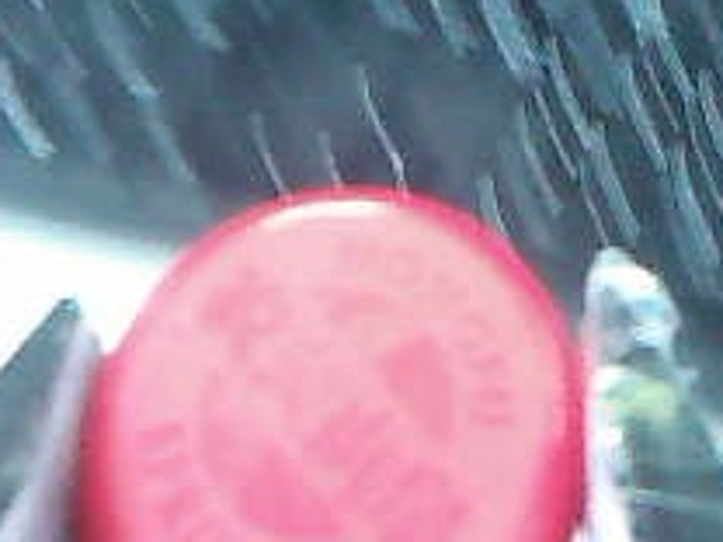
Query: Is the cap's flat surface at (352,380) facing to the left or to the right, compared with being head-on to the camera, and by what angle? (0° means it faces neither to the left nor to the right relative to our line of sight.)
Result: Left by 8 degrees.
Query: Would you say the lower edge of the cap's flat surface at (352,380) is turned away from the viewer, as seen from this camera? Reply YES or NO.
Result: NO
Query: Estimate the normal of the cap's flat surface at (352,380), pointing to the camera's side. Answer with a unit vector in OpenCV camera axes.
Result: (-0.12, -0.52, -0.84)
